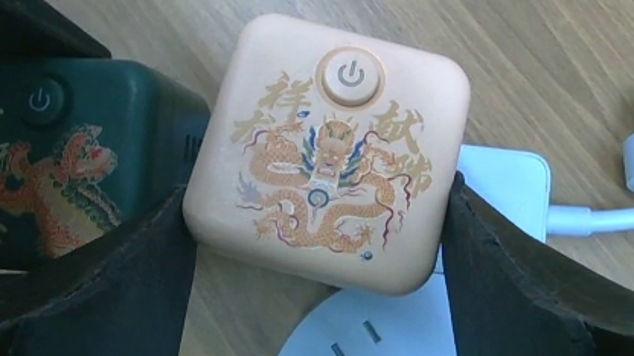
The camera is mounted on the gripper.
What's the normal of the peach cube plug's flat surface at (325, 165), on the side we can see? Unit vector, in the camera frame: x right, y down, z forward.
x=-0.01, y=-0.16, z=-0.99
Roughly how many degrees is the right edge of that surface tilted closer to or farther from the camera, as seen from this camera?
0°
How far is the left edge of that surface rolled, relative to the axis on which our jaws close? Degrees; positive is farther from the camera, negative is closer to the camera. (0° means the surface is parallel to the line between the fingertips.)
-2
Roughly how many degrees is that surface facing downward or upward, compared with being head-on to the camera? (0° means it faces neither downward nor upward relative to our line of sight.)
Upward by 10°
